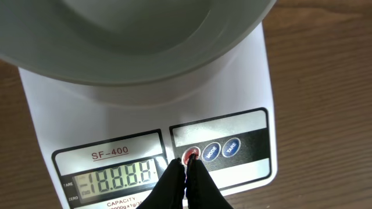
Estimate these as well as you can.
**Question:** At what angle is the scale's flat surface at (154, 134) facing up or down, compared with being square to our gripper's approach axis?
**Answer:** 17° up

